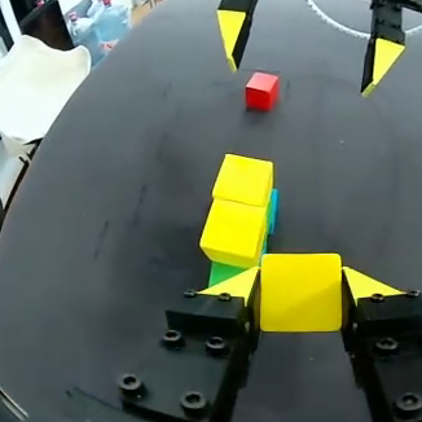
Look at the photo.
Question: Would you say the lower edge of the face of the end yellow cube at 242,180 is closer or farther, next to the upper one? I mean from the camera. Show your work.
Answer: Normal (right, down, forward): x=-0.18, y=-0.39, z=-0.90
Result: Closer.

